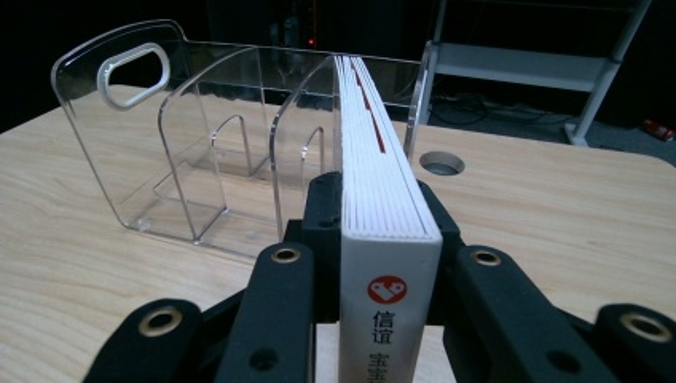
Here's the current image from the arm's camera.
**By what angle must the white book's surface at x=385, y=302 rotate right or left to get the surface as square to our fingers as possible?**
0 deg

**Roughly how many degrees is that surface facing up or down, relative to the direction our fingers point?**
8 deg down

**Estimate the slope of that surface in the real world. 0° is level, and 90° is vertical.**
77 deg

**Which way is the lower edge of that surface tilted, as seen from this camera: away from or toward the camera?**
away

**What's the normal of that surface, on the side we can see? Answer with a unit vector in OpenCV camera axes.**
x=0.00, y=0.44, z=-0.90

